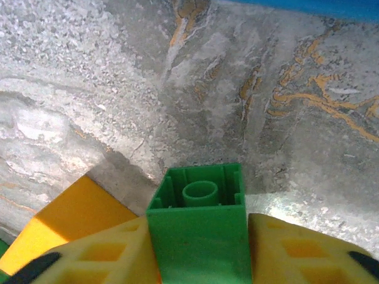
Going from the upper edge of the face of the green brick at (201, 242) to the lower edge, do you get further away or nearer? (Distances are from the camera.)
Further away
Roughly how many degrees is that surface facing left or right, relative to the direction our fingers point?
6 degrees left
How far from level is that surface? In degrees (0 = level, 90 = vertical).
2 degrees
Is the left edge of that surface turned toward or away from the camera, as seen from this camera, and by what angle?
8 degrees away from the camera
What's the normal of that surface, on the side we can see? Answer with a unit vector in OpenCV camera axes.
[-0.15, 0.30, -0.94]
